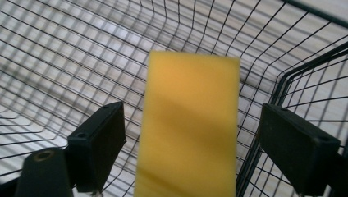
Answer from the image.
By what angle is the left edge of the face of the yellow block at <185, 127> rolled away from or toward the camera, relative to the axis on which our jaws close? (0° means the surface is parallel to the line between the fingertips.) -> away by 3 degrees
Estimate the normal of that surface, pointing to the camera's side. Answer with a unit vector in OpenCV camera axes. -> x=-0.04, y=-0.15, z=-0.99
